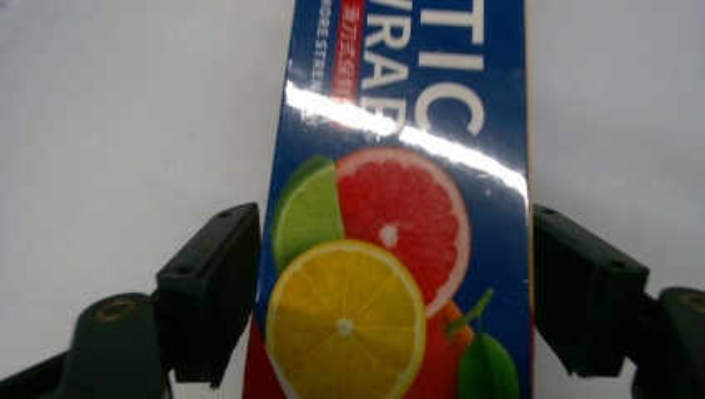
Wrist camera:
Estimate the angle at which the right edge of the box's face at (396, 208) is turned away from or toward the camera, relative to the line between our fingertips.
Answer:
toward by 3°
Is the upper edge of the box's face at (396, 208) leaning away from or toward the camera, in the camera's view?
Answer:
away
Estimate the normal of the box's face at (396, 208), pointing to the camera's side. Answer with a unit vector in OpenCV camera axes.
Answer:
[-0.04, -0.19, -0.98]
